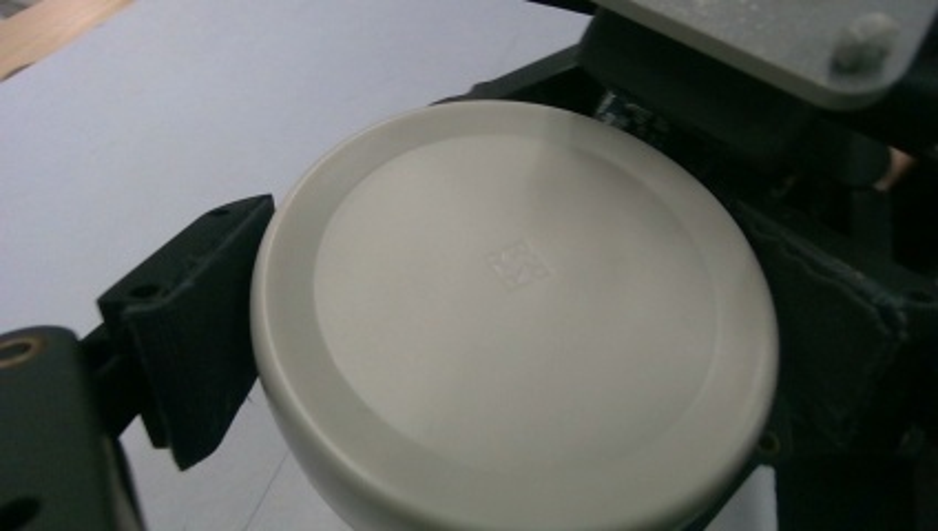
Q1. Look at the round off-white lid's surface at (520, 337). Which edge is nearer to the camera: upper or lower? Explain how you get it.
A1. Normal (right, down, forward): (0.05, -0.54, -0.84)
Result: the lower edge

